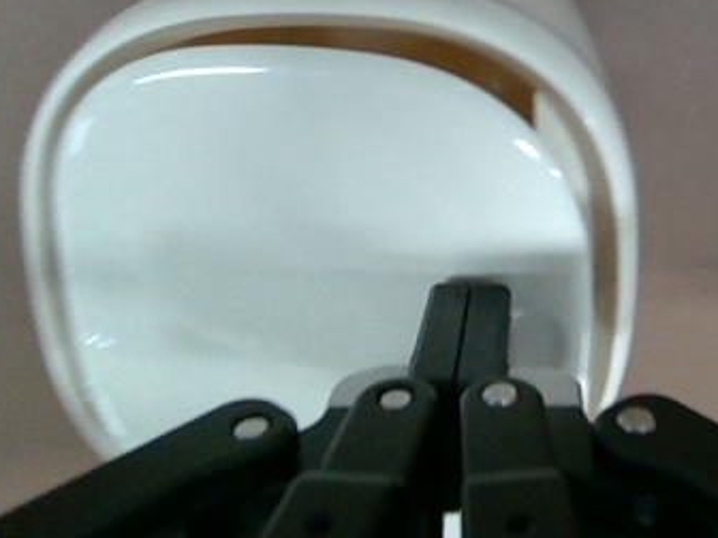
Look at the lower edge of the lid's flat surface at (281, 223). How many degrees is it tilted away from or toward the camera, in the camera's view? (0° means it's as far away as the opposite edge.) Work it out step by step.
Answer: Normal (right, down, forward): x=-0.16, y=0.53, z=-0.83
Result: away by 30°
